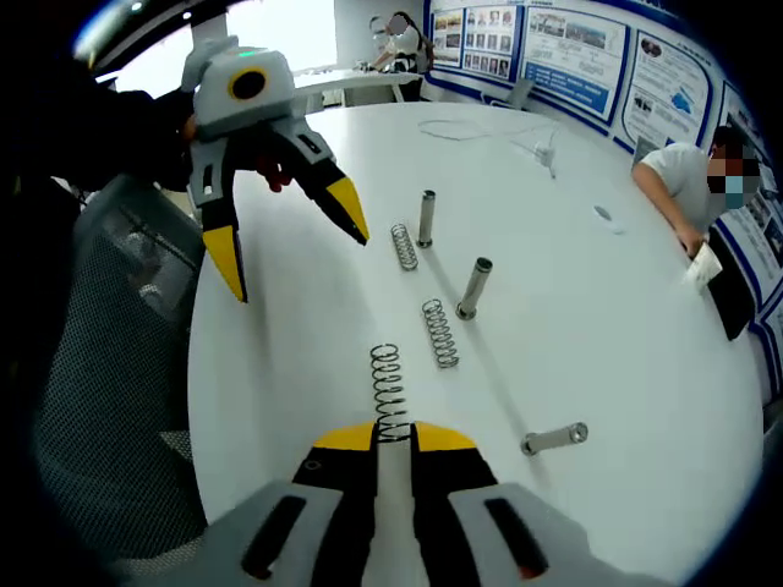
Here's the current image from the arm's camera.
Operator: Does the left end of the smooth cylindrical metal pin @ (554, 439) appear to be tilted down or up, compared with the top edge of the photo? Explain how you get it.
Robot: Ends: left (521, 445); right (587, 430)
Result: Down
